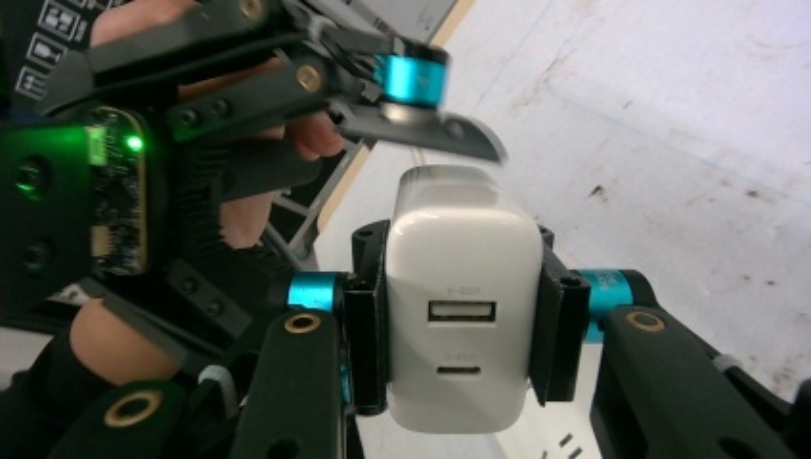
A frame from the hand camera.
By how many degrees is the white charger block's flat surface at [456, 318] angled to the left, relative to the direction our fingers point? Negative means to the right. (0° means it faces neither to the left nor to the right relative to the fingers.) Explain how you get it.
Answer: Normal (right, down, forward): (0.01, 0.27, -0.96)
Fingers: (-0.01, -0.31, 0.95)
Result: 0
